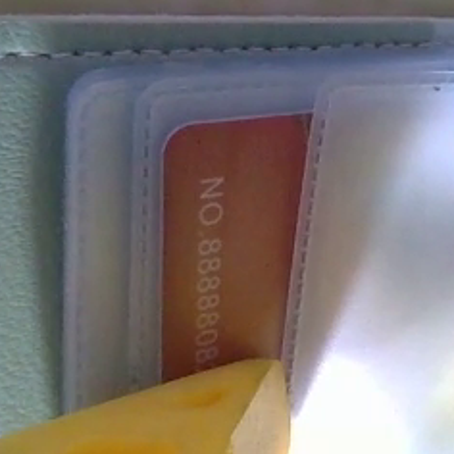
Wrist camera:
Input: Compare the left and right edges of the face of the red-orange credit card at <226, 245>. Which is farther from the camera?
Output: right
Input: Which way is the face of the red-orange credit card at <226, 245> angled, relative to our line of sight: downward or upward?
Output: down
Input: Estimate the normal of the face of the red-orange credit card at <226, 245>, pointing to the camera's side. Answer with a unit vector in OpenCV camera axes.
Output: x=0.36, y=0.42, z=-0.83
